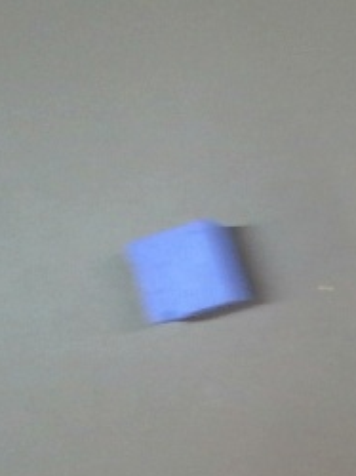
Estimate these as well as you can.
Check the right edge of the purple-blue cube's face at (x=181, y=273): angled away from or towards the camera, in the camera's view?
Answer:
towards
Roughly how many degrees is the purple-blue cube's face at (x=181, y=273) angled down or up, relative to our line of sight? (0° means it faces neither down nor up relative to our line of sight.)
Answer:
2° up
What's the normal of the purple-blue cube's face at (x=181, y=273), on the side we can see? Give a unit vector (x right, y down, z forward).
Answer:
(-0.29, -0.08, -0.95)
